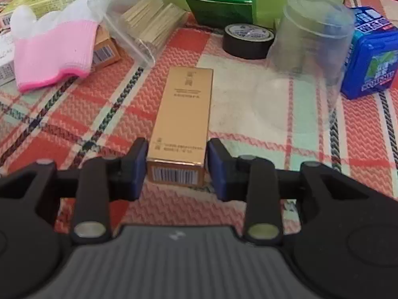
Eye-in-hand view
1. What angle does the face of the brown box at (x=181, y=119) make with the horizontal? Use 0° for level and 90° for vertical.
1 degree
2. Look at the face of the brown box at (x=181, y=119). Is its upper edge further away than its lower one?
yes
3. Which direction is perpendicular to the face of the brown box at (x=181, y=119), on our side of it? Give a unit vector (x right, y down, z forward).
(0.04, -0.60, -0.80)
